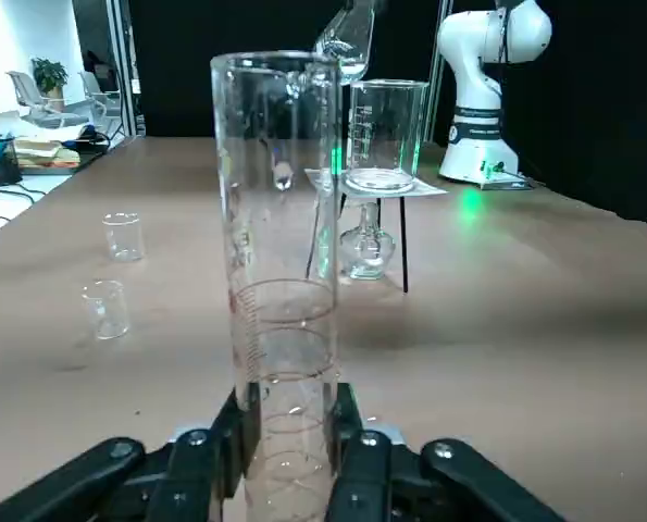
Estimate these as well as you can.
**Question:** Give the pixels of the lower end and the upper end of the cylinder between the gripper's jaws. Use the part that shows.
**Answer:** (296,521) and (268,52)

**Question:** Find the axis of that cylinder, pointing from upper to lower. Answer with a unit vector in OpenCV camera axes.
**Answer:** x=0.03, y=0.97, z=0.26

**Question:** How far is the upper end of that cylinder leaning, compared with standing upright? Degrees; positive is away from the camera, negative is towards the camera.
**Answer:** 10

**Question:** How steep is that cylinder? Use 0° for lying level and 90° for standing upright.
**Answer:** 80 degrees

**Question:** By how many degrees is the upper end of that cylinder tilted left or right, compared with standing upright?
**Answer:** 4 degrees left

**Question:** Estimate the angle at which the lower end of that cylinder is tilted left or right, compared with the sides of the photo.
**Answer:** 3 degrees right

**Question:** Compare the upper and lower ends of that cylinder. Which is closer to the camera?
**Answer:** upper

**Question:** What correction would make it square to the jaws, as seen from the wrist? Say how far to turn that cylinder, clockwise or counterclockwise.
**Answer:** turn it 1 degree clockwise

